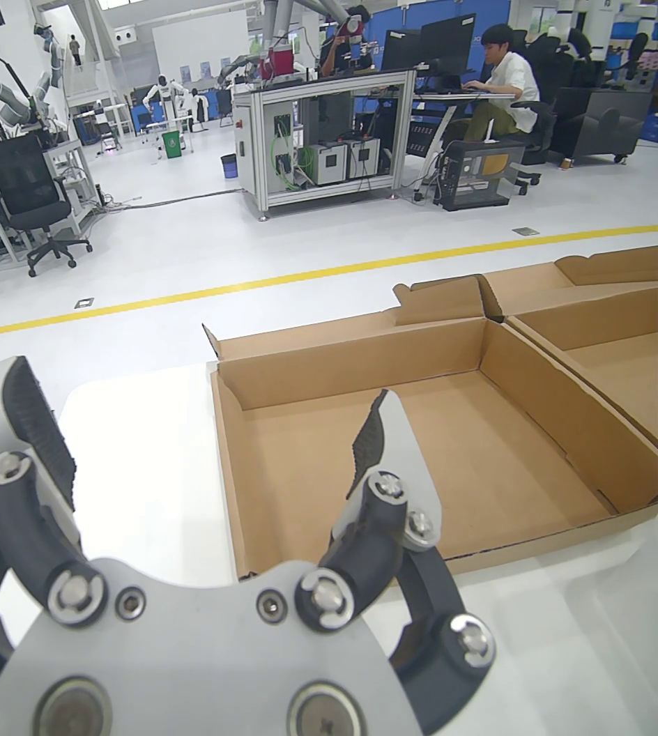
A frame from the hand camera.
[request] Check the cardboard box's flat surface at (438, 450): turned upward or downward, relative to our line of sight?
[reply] Up
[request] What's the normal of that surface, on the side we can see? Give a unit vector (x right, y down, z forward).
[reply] (0.06, -0.77, -0.64)
